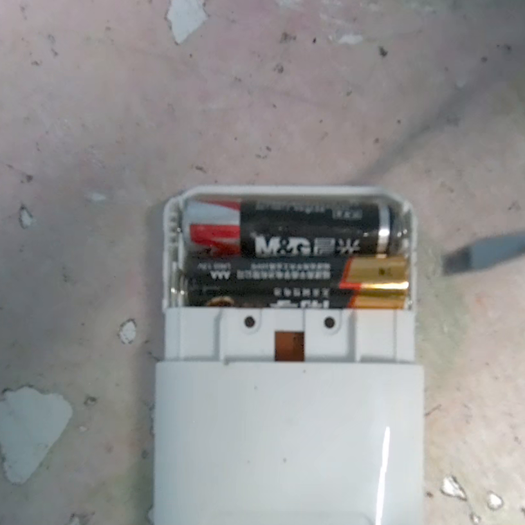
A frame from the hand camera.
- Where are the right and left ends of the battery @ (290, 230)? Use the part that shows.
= (398, 232) and (182, 228)
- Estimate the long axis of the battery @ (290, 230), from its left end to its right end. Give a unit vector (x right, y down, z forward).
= (1.00, 0.01, -0.04)
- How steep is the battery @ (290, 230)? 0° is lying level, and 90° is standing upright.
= 1 deg
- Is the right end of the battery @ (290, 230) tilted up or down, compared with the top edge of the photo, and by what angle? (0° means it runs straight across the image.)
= 1 deg down
